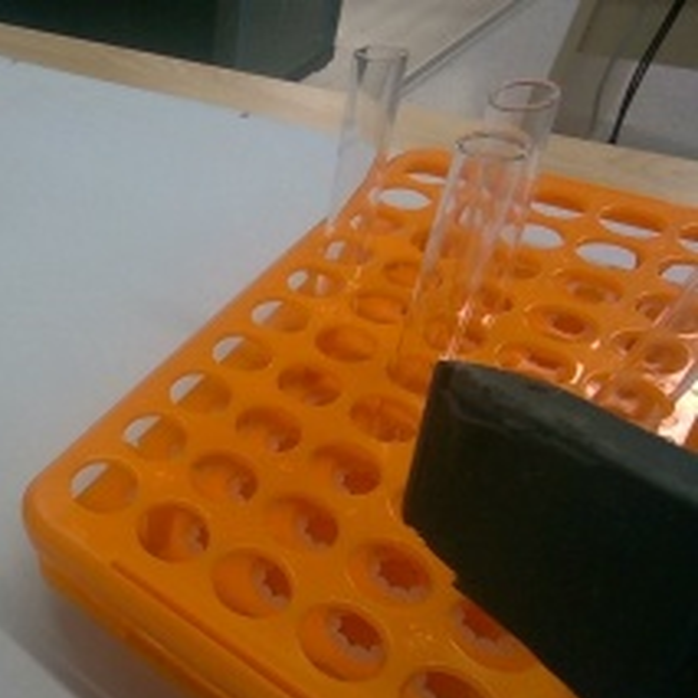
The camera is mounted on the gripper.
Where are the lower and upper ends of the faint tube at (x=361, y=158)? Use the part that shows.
(x=341, y=259) and (x=384, y=47)

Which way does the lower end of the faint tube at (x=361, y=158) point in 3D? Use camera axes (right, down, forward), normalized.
x=-0.14, y=0.68, z=0.72

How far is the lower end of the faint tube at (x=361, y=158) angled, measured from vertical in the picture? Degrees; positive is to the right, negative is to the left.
-11

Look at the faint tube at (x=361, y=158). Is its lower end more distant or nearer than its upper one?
More distant.

